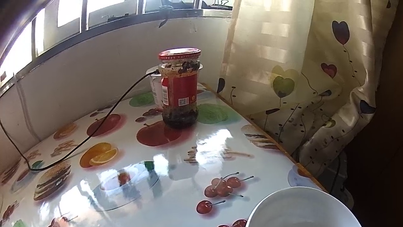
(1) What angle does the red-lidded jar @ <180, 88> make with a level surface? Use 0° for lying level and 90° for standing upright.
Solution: 89°
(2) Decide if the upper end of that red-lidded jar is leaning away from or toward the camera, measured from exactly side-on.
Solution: toward the camera
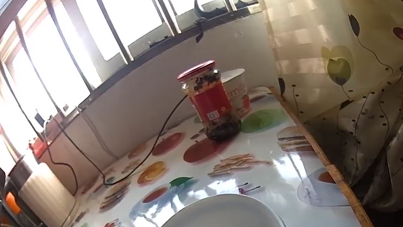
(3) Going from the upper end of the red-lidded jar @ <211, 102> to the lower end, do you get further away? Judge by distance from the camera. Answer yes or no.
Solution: yes
